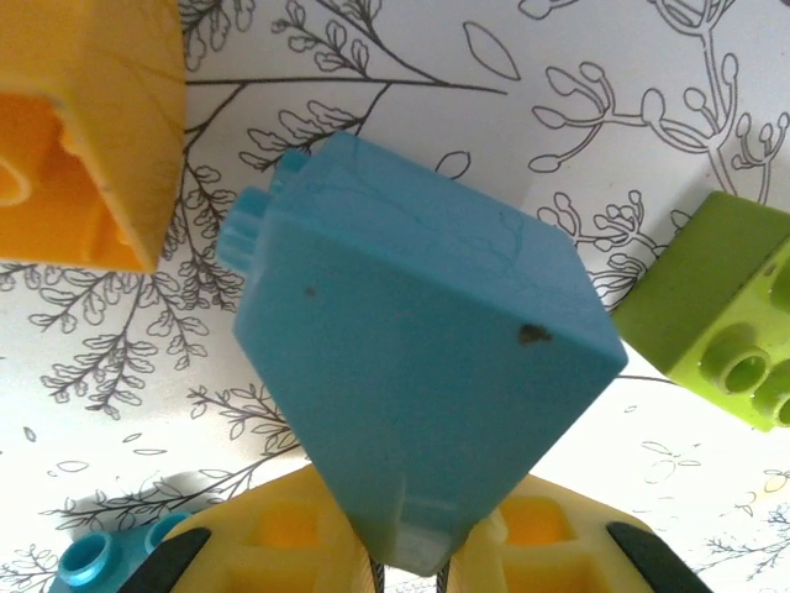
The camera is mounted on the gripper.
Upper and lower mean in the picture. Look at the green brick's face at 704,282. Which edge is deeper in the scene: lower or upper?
Upper.
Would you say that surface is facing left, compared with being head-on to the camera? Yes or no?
Yes.
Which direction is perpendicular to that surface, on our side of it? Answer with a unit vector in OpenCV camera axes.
(-0.83, -0.40, -0.38)
